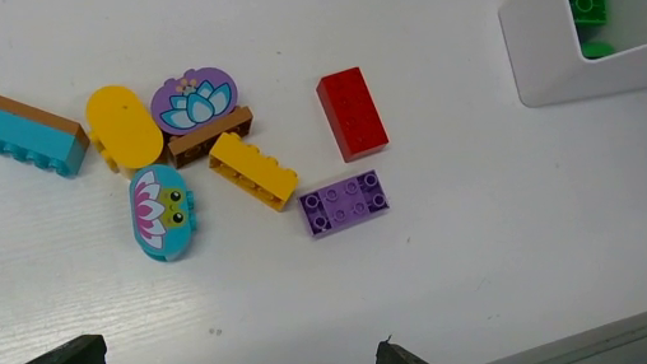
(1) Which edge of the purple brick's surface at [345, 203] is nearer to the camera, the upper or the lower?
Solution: Lower.
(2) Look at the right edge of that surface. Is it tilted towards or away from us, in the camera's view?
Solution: Away.
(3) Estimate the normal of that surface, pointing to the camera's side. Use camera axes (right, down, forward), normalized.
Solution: (0.25, -0.30, -0.92)
